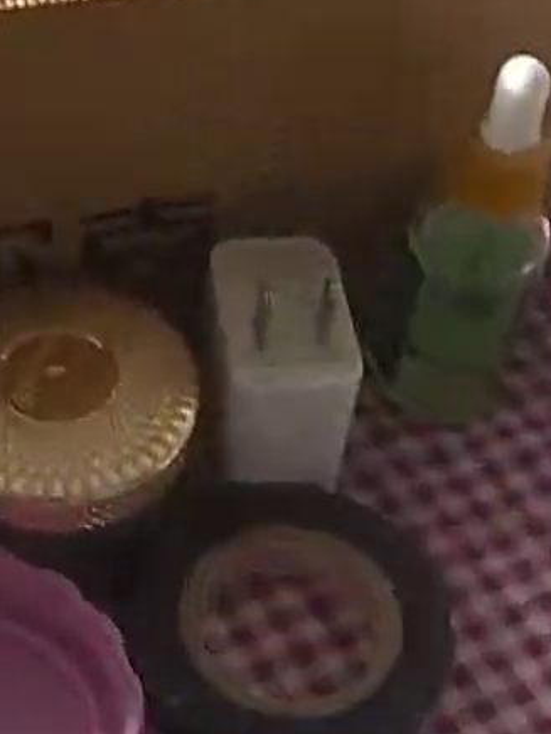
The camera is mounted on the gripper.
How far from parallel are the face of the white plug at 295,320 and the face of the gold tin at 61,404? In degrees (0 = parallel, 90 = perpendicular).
2°

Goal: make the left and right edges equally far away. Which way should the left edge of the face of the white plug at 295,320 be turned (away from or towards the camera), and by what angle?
Turn it 9° away from the camera

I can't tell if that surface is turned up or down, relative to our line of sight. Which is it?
Up

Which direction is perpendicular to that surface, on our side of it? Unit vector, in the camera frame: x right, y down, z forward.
[0.10, -0.60, -0.79]

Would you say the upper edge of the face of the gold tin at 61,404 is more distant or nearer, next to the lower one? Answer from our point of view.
More distant

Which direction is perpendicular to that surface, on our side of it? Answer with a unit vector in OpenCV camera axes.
[0.13, -0.60, -0.79]

